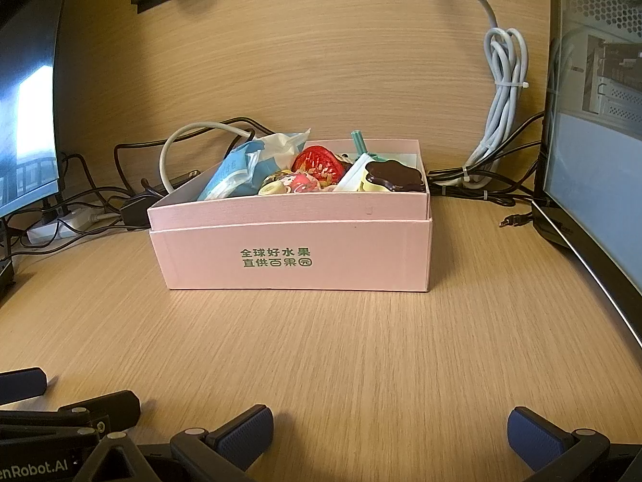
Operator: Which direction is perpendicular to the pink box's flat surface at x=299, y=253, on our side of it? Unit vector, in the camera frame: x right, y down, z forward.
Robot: [-0.21, 0.39, -0.90]
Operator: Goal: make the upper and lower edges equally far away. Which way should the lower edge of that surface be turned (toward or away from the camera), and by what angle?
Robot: turn it 26° toward the camera
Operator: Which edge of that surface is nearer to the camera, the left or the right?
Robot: right
